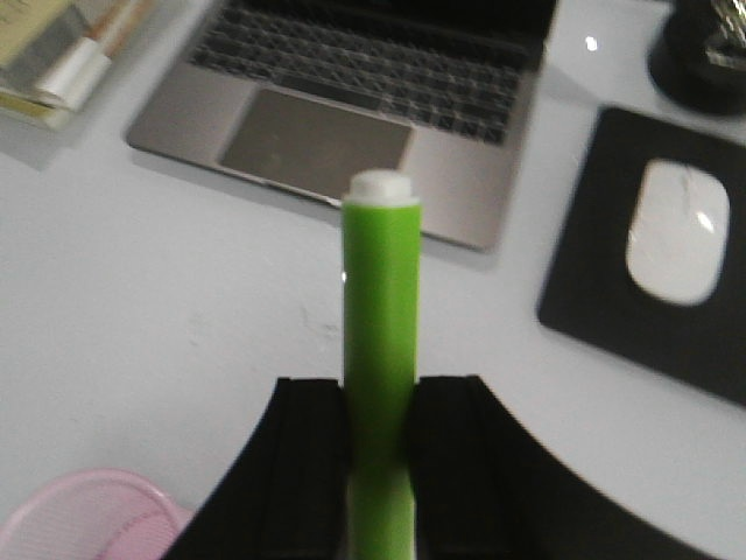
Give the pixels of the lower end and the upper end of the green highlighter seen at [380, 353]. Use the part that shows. [380, 559] and [380, 169]
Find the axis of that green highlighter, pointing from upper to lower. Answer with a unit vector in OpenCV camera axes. [0.00, 0.96, 0.29]
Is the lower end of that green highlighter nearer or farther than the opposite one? Farther.
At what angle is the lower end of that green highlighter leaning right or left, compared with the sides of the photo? 0°.
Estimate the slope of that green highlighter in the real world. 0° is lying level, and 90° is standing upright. 43°.
